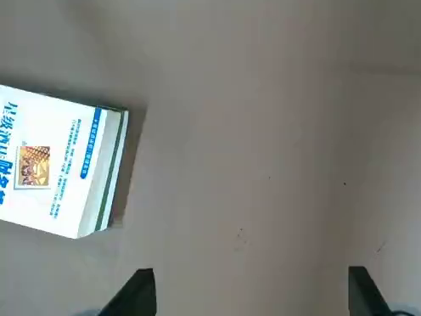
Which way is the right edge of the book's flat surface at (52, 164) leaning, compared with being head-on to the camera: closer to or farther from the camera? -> Closer
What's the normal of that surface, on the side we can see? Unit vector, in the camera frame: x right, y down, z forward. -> [-0.20, 0.00, -0.98]
